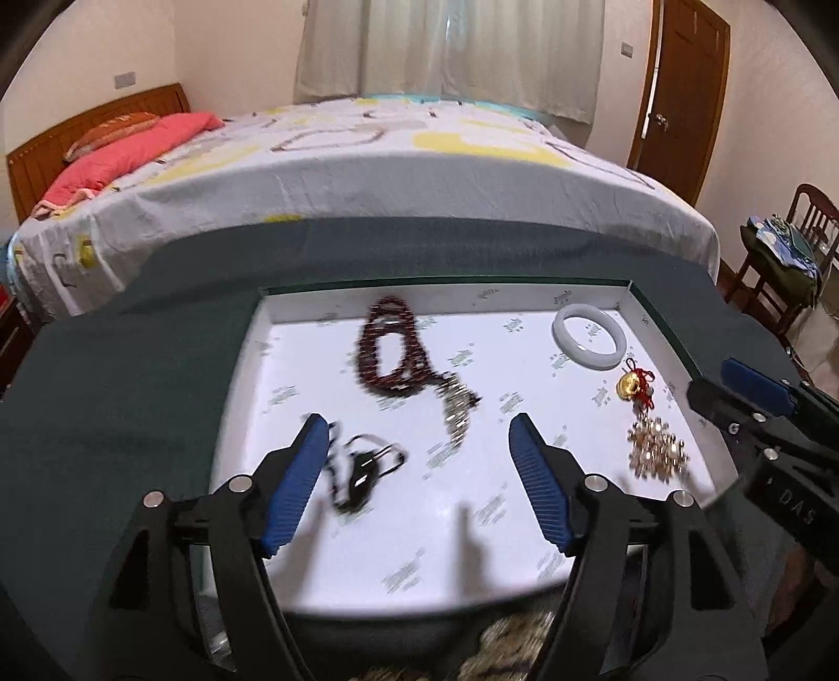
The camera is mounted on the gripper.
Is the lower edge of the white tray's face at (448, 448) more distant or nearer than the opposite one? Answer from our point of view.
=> Nearer
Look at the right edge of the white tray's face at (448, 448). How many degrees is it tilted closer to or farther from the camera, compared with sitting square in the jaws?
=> 2 degrees farther from the camera
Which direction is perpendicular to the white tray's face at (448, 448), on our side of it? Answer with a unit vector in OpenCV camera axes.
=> x=0.04, y=-0.69, z=-0.72
